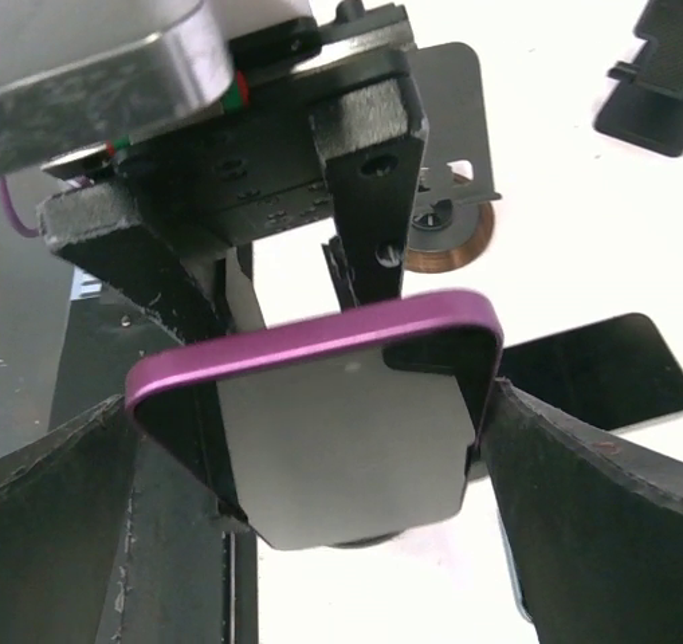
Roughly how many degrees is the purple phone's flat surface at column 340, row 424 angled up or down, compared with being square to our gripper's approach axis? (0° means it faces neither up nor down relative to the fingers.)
5 degrees down

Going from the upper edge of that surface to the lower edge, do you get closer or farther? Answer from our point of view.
Farther

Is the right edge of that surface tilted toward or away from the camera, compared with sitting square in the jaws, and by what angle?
7 degrees away

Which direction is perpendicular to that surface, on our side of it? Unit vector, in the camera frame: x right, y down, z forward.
(0.15, 0.81, -0.56)

